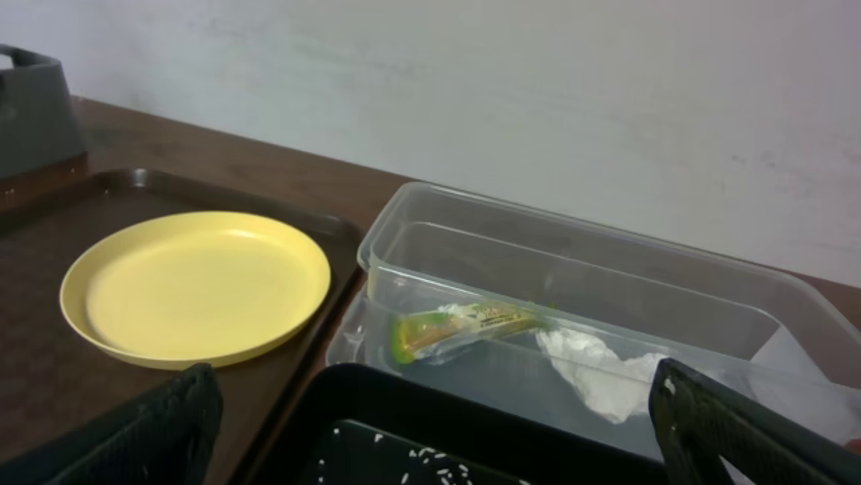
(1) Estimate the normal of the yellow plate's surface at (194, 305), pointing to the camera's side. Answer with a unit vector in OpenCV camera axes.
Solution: x=0.18, y=-0.83, z=-0.52
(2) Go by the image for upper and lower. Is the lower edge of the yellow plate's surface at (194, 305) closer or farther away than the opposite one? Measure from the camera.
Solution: Closer
